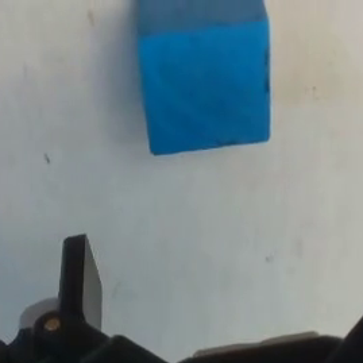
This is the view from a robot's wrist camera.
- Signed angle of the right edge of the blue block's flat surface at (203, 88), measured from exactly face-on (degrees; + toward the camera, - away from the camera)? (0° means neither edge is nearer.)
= -3
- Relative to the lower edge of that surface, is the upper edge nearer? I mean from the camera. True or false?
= true
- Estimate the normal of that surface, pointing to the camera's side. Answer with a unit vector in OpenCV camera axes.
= (0.03, 0.56, -0.83)
